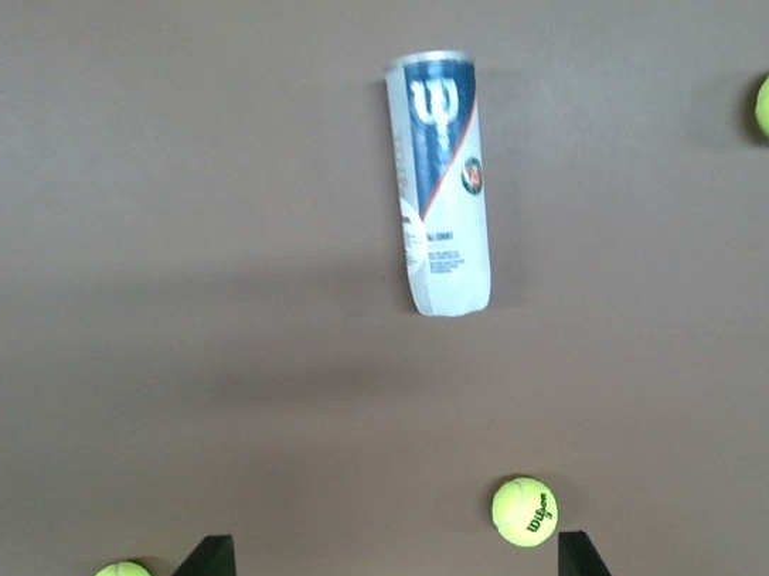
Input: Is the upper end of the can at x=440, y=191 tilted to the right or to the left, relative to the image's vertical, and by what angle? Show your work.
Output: Ends: upper x=426, y=52; lower x=452, y=316
Result: 6 deg to the left.
